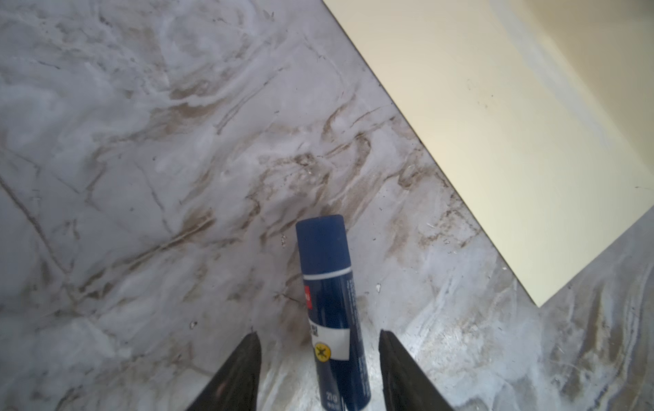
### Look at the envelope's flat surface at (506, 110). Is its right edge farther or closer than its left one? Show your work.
Normal (right, down, forward): x=0.07, y=-0.12, z=-0.99
Result: Farther.

